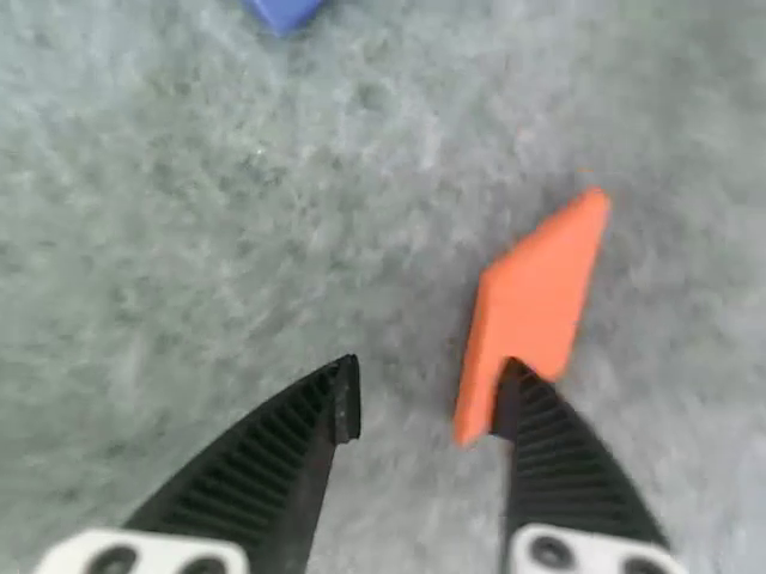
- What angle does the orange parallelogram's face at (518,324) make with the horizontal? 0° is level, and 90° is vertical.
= 10 degrees
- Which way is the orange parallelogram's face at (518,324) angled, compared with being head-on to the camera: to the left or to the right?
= to the right
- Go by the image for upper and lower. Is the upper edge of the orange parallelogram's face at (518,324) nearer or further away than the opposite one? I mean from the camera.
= nearer
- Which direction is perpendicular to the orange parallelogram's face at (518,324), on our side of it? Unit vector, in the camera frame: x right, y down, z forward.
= x=0.30, y=0.40, z=-0.87
